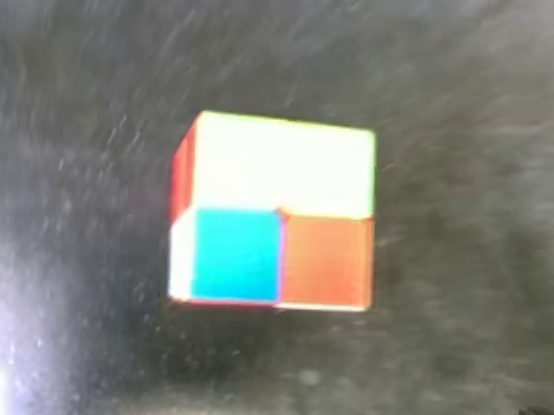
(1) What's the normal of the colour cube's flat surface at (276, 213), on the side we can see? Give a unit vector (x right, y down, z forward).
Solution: [0.26, -0.12, -0.96]
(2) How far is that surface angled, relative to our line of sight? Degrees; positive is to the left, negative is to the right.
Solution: -15
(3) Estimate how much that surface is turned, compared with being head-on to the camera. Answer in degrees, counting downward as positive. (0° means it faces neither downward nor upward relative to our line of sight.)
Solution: -6
